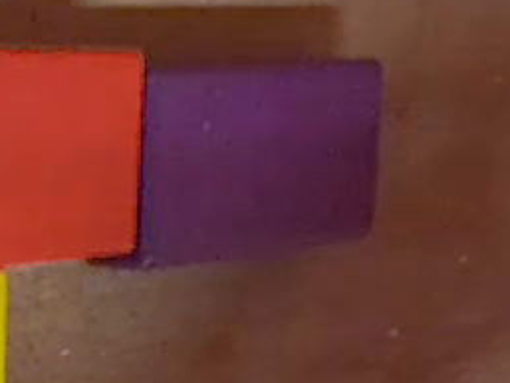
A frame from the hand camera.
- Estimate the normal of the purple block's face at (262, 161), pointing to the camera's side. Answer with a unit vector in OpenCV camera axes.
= [0.78, 0.06, -0.63]
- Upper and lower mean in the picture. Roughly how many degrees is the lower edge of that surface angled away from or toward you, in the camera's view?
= 4 degrees away
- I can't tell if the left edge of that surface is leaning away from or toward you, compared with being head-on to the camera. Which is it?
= toward
